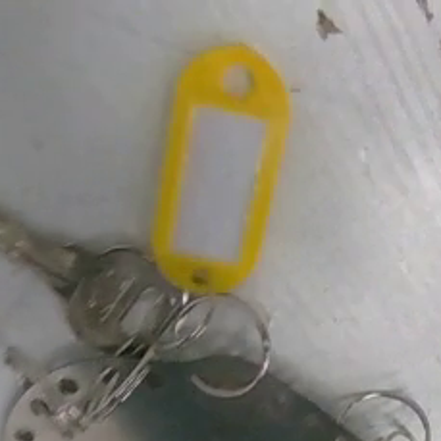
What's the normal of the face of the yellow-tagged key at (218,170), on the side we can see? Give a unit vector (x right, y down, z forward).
x=0.03, y=0.31, z=-0.95
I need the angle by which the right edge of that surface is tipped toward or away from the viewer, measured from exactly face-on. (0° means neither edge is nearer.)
away from the viewer by 1°
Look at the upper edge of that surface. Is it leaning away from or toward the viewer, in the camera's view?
toward the viewer
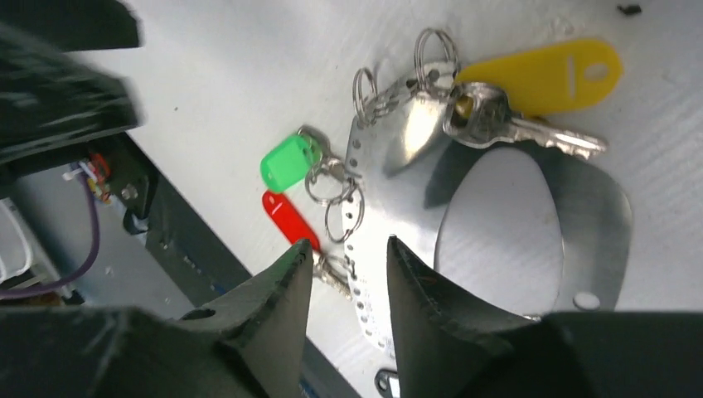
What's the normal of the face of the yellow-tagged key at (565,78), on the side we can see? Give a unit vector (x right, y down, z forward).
x=-0.49, y=0.46, z=-0.74
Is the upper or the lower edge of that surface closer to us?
the upper edge
